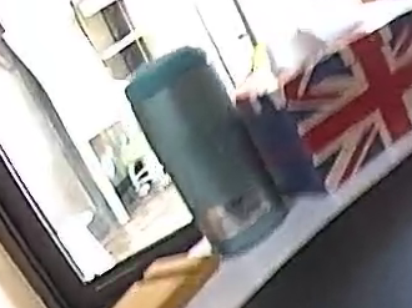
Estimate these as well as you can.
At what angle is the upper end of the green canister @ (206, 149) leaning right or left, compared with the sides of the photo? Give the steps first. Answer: Ends: upper (158, 57); lower (258, 241)
Result: left by 28°
